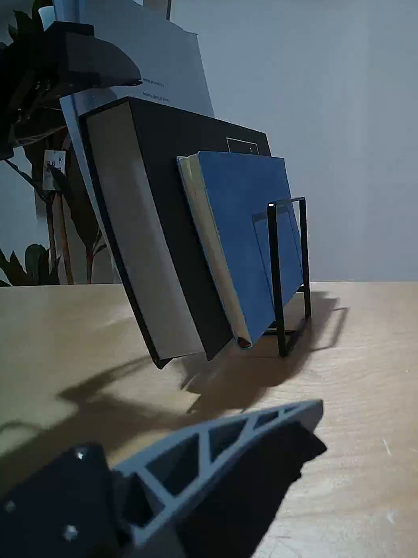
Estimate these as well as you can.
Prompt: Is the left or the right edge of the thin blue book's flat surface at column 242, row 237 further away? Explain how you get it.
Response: Normal (right, down, forward): [0.84, -0.13, -0.53]
Result: Right.

